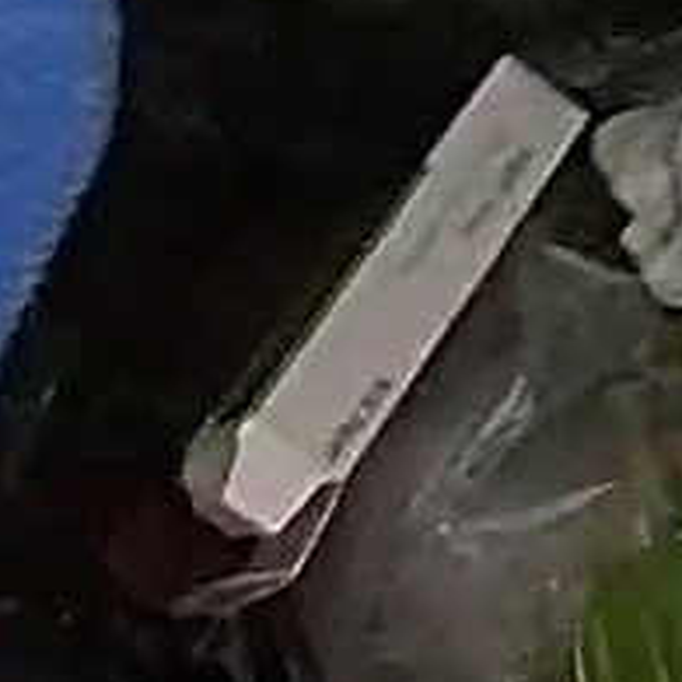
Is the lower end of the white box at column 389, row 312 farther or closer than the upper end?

Closer

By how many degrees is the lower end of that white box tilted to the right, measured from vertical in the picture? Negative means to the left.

-35

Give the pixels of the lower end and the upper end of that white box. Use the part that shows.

column 229, row 538 and column 549, row 83

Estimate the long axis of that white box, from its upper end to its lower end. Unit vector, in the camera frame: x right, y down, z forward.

[-0.56, 0.80, -0.20]

